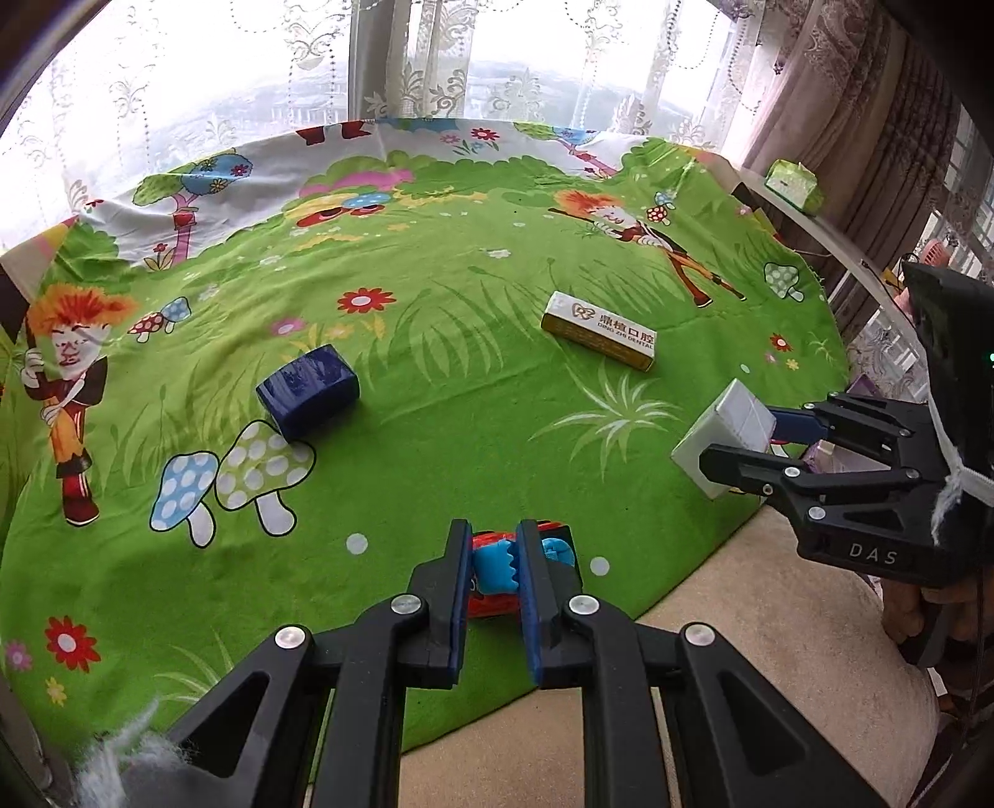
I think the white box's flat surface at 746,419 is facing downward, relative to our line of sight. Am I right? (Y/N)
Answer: N
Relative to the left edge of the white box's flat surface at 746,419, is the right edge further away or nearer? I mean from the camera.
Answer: Further away
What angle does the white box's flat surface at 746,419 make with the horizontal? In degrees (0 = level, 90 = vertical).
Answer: 6°
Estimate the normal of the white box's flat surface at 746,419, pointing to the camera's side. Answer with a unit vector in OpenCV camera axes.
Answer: [0.23, -0.56, -0.80]
